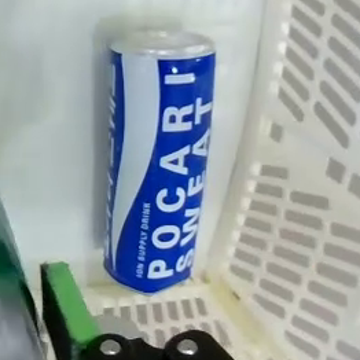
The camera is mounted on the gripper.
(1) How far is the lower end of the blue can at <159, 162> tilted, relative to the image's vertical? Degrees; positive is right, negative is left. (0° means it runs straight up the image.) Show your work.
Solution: Ends: lower <146, 292>; upper <160, 31>
Result: -3
